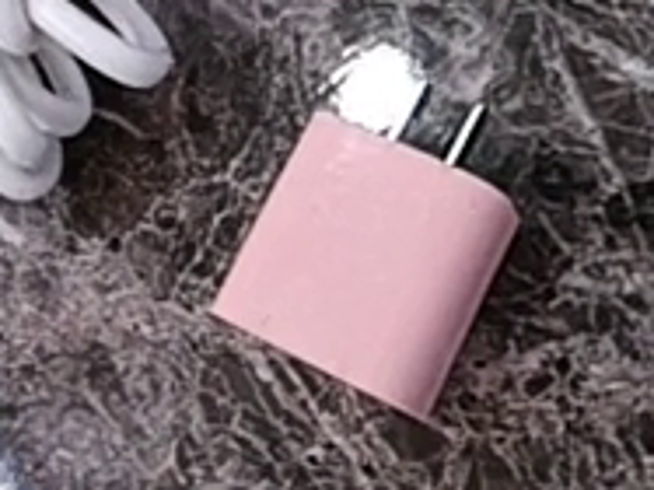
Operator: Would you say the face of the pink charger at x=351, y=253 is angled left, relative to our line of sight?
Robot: Yes.
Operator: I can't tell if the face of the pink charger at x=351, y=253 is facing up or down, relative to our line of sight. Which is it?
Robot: Up.
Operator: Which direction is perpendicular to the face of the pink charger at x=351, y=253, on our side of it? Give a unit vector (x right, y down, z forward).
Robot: (-0.30, -0.28, -0.91)
